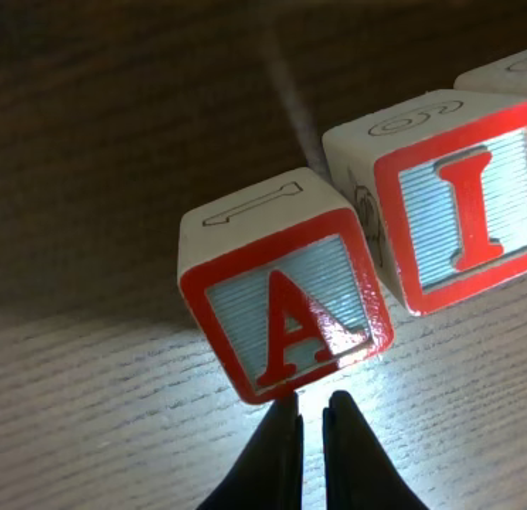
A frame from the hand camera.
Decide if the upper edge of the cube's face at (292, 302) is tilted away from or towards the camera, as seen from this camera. towards
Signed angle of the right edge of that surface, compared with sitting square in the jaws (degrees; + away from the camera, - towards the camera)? 13
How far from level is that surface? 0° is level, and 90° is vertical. 1 deg
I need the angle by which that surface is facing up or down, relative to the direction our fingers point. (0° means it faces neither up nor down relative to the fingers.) 5 deg up
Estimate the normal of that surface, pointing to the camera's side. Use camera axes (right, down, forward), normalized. (0.13, 0.35, -0.93)
